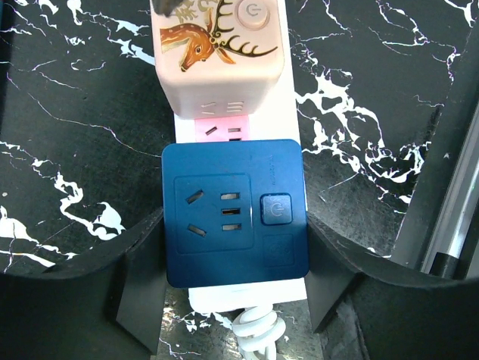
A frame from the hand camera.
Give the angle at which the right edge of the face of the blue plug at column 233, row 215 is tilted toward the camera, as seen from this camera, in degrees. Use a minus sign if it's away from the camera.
-2
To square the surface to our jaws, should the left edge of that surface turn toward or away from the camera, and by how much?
turn it 4° away from the camera
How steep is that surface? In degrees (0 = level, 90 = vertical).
3°
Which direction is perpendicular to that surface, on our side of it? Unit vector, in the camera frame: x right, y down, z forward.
(0.06, -0.06, -1.00)
